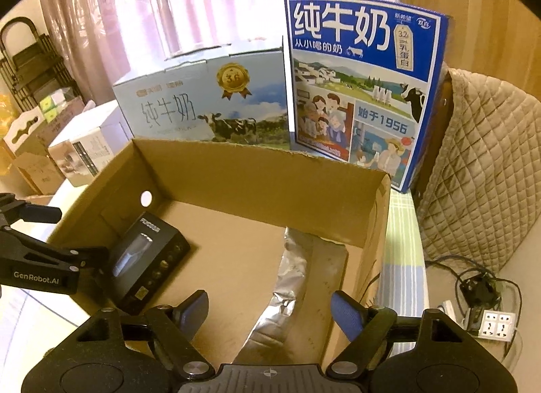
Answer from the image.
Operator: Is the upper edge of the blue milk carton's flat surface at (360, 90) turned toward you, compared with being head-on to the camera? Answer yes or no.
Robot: yes
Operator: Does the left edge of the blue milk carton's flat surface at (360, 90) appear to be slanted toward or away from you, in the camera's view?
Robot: away
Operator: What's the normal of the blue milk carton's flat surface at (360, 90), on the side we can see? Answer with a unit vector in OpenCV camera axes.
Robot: x=-0.67, y=0.57, z=-0.47
